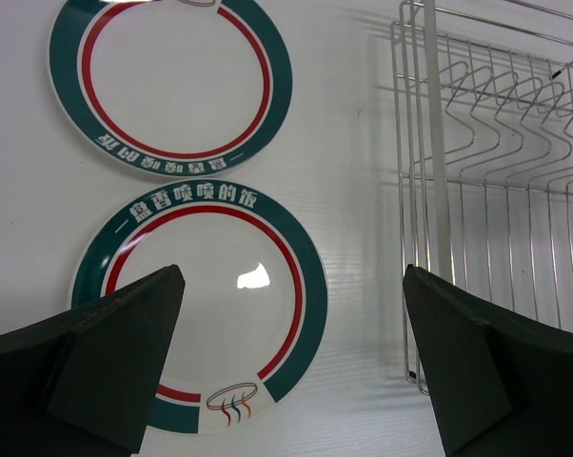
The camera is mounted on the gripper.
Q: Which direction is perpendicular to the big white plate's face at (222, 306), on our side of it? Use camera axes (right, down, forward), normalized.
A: x=0.23, y=-0.16, z=-0.96
